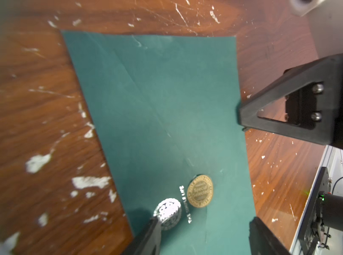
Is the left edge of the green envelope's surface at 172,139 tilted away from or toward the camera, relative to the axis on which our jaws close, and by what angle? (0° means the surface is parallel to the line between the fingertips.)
37° toward
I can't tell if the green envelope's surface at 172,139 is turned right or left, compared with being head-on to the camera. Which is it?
Right
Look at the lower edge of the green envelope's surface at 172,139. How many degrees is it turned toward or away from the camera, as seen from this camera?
2° toward
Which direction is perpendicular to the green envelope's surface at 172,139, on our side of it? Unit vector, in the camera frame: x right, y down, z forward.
(0.41, -0.10, -0.91)
